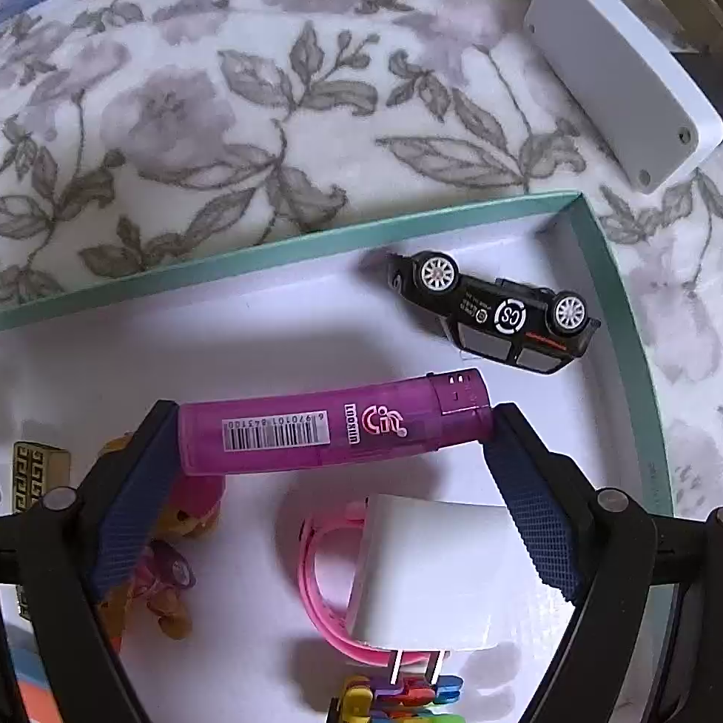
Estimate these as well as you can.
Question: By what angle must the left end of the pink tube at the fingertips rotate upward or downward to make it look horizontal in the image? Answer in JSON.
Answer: {"turn": "up", "degrees": 7}

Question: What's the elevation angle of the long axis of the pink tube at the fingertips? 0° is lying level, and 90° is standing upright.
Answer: 2 deg

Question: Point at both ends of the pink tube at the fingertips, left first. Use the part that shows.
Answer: column 179, row 441 and column 490, row 404

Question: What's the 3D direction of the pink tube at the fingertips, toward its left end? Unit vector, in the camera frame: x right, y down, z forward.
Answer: (-0.99, 0.13, -0.06)

